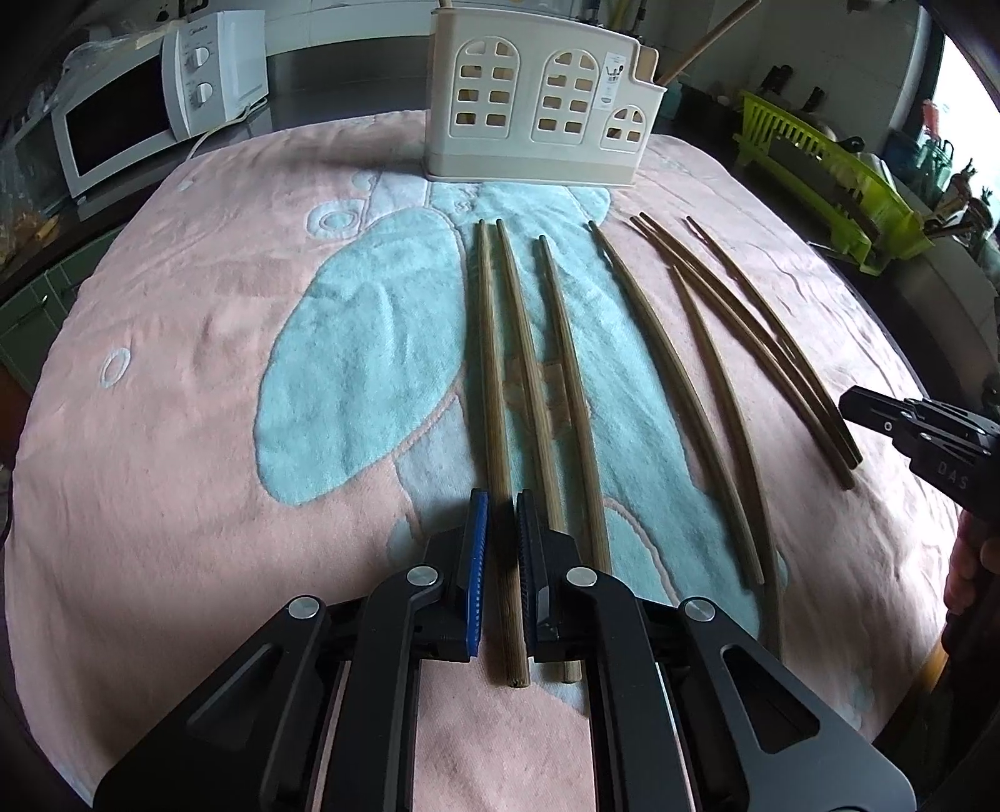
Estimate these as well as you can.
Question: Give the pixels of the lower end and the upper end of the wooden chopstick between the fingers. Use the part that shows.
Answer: (515, 687) and (482, 220)

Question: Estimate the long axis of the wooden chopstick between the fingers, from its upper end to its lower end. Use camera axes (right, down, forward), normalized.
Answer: (0.07, 0.84, -0.53)

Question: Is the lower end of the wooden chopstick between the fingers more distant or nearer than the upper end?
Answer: Nearer.

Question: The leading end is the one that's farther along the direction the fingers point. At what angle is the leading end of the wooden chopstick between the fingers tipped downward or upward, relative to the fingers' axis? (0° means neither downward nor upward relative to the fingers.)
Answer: 42 degrees up.

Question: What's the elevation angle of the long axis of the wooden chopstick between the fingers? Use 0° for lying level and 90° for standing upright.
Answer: 0 degrees.

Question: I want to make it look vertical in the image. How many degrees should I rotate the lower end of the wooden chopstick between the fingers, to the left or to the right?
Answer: Turn it 4 degrees left.

